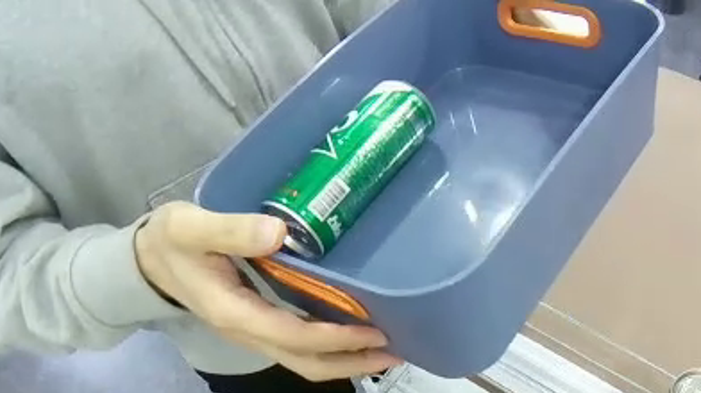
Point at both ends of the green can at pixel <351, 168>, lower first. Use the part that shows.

<285, 246> and <420, 92>

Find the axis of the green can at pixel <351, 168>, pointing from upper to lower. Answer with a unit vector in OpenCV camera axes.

(-0.57, 0.70, -0.43)

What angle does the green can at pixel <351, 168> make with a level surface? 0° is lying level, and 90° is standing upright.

2 degrees.

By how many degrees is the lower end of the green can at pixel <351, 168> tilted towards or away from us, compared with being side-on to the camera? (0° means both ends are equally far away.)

28 degrees towards.

